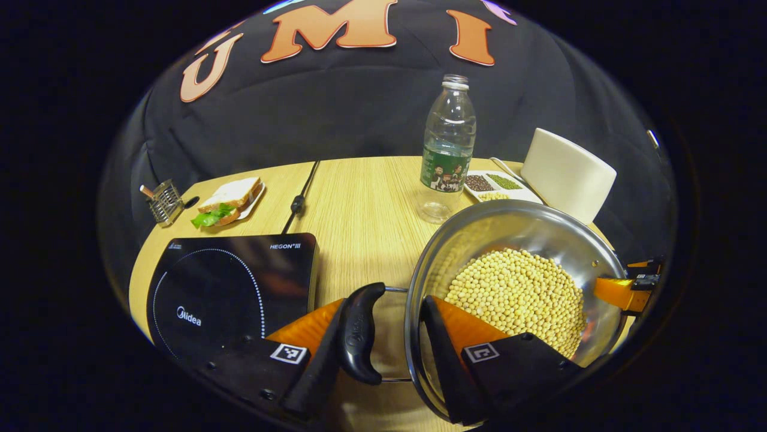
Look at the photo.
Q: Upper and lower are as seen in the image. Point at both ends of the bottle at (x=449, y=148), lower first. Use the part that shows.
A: (x=431, y=222) and (x=458, y=75)
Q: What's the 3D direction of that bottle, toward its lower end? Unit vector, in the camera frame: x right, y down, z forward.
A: [-0.06, 0.83, 0.55]
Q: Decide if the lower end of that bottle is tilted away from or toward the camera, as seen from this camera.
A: Away from the camera.
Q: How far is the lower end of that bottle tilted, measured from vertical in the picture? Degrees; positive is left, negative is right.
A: 10
